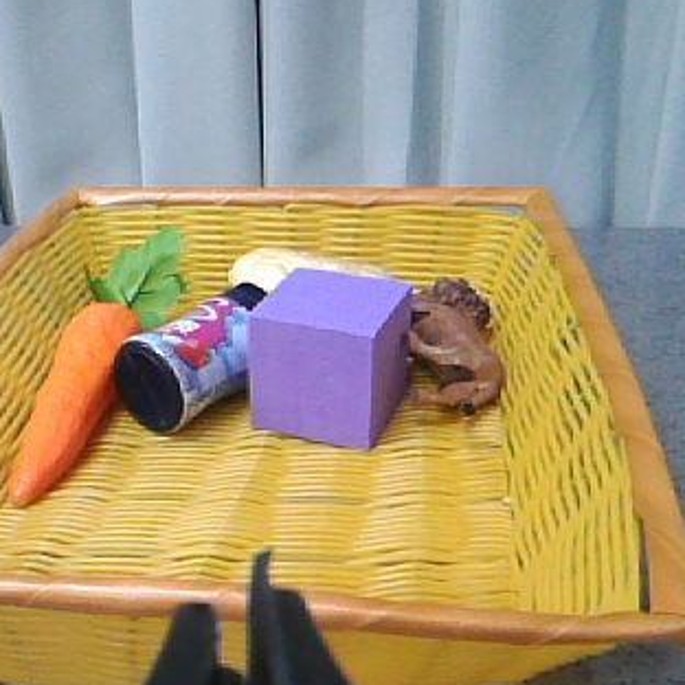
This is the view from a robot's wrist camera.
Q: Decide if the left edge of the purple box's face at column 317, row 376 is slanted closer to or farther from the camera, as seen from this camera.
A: farther
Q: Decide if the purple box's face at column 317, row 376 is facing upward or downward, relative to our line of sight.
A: down
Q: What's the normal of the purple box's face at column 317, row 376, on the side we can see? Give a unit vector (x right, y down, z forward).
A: (-0.32, 0.46, -0.83)
